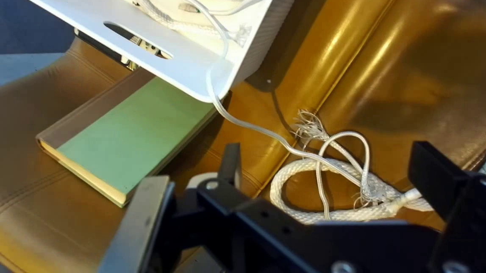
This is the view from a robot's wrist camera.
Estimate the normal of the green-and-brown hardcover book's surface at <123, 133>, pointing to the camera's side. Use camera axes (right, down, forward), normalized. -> [0.19, -0.58, -0.80]
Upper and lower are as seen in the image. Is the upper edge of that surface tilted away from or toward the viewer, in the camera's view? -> away
